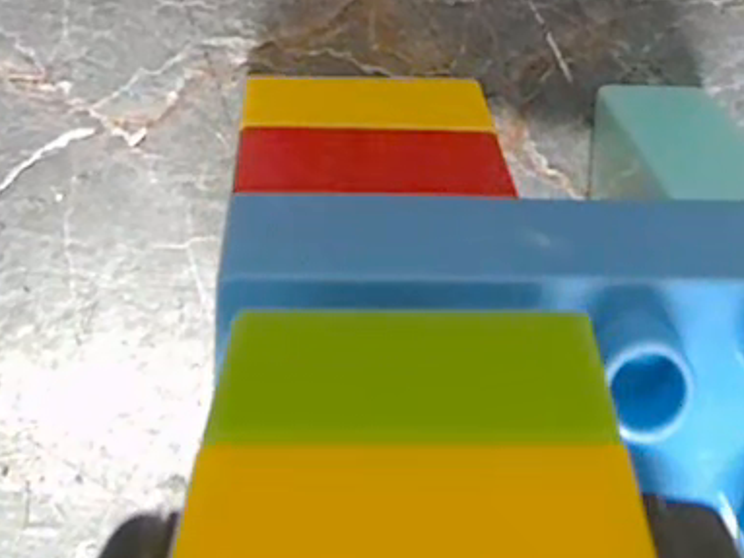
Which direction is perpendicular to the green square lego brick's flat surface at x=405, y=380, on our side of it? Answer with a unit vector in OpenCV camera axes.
(0.02, -0.88, -0.48)
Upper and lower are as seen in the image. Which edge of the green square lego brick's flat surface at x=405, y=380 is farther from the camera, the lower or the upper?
Upper.
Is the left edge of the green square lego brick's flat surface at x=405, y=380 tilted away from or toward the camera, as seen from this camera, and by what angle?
3° toward.
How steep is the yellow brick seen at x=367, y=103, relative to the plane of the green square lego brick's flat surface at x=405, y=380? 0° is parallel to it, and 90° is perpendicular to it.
2°.
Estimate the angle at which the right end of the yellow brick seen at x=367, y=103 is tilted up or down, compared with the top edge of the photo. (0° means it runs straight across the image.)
1° down.
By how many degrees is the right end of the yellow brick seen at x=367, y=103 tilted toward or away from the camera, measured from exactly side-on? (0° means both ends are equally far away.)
5° away.
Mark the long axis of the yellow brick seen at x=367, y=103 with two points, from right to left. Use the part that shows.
x=490, y=105 and x=243, y=101
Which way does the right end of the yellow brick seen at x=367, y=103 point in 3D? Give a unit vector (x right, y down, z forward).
(1.00, 0.01, 0.10)
